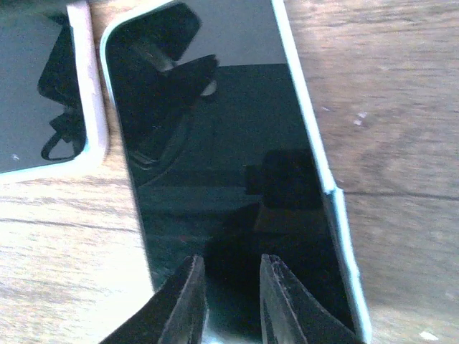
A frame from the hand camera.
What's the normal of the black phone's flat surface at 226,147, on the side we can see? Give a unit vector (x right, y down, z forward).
(-0.24, 0.05, -0.97)
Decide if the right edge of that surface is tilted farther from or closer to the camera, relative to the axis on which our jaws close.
closer
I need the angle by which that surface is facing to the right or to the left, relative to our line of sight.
left by 14 degrees
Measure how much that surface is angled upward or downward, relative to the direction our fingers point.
up by 22 degrees
